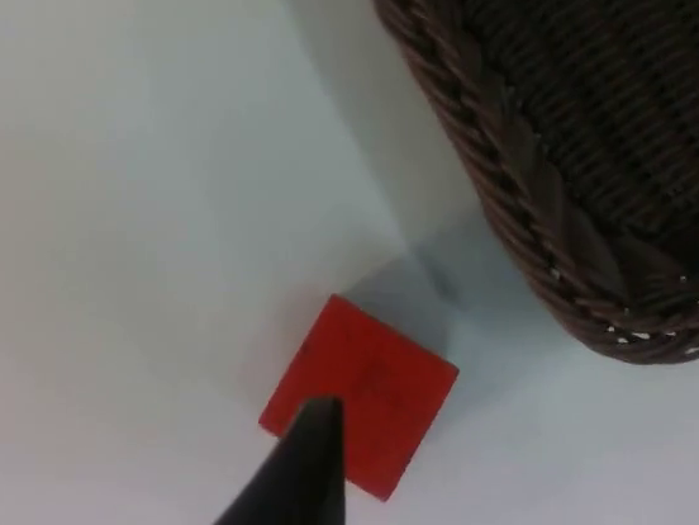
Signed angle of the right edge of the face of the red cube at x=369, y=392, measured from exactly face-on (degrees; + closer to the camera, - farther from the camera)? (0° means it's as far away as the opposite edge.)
0
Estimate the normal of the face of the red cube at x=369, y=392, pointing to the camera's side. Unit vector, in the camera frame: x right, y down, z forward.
[-0.03, -0.06, -1.00]
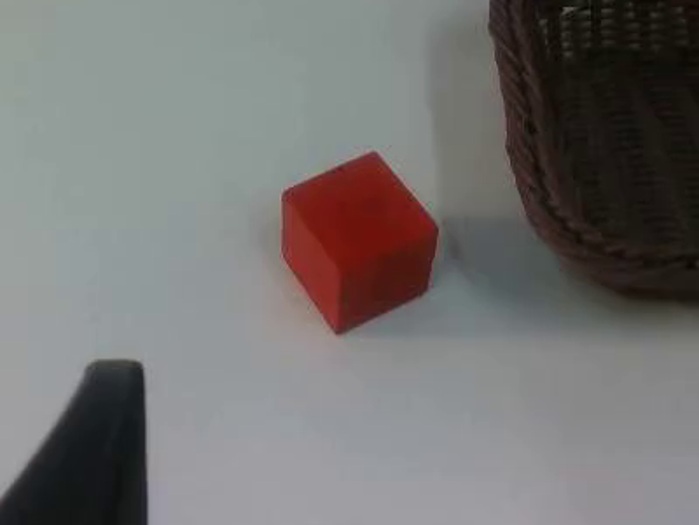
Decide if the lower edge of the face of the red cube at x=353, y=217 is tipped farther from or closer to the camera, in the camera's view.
Closer.
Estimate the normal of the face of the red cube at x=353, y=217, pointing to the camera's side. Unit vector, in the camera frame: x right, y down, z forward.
[0.06, -0.57, -0.82]
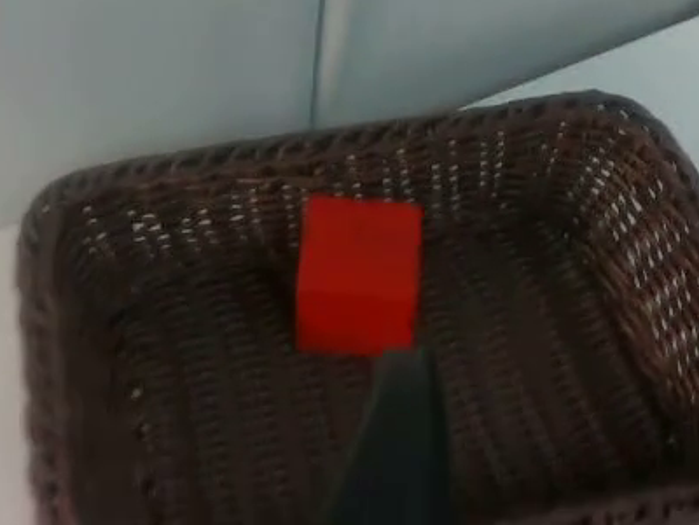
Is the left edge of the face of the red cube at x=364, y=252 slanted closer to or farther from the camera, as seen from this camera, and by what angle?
3 degrees closer.
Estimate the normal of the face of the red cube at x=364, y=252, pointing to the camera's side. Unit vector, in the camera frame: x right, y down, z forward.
[0.04, -0.51, -0.86]
